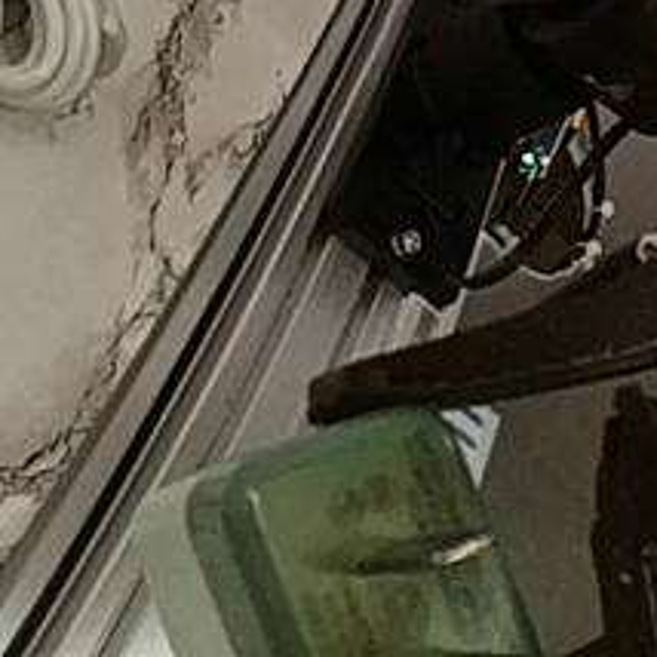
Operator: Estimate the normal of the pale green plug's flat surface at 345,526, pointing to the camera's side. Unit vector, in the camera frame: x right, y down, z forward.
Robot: [0.36, -0.24, -0.90]
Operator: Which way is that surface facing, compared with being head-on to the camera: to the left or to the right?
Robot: To the right
